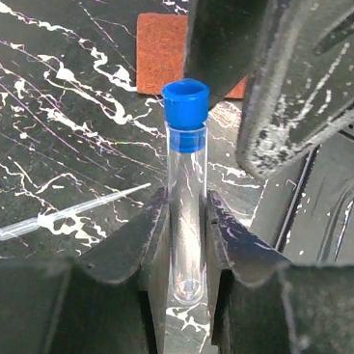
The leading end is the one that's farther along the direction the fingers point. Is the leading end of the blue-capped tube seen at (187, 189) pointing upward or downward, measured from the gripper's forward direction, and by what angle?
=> upward by 71°
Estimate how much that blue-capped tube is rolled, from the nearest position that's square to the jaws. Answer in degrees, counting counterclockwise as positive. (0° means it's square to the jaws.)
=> 0
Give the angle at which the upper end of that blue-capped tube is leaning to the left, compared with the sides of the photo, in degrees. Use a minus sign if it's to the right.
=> 0
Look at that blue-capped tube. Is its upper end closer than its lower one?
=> yes
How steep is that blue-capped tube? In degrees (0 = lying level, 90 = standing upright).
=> 44°
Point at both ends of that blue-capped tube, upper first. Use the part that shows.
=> (187, 79) and (186, 305)
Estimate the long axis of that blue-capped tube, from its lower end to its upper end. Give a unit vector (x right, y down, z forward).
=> x=-0.01, y=-0.82, z=-0.57
